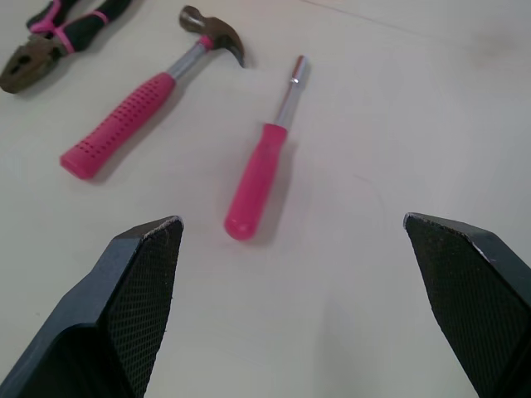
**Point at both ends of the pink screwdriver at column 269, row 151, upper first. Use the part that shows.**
column 308, row 57 and column 233, row 238

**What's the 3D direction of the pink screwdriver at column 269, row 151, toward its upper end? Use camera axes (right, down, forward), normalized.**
x=0.29, y=-0.77, z=0.57

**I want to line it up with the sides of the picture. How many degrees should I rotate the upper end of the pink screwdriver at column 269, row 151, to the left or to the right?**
turn it 22 deg to the left

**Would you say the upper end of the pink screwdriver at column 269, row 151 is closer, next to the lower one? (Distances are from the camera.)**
nope

